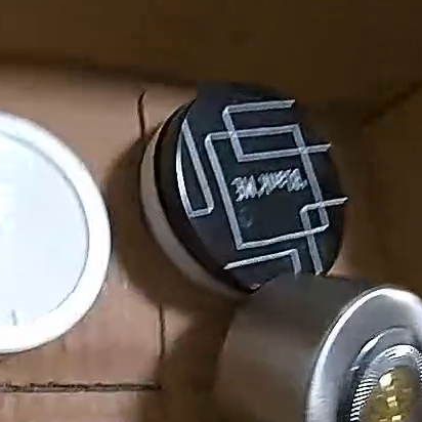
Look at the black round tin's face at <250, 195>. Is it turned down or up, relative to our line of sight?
up
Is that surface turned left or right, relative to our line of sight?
right
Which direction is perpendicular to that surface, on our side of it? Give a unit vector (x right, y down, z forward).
(0.52, -0.22, -0.82)
